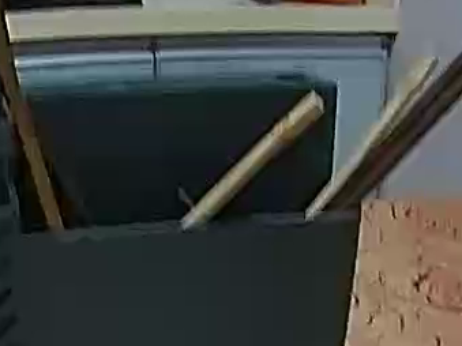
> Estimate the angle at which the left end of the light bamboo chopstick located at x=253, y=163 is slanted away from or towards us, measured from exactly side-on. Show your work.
Ends: left x=184, y=229; right x=321, y=96
Axis, right to left (right, down, forward): (-0.69, 0.67, 0.29)
Result: away from us by 16°
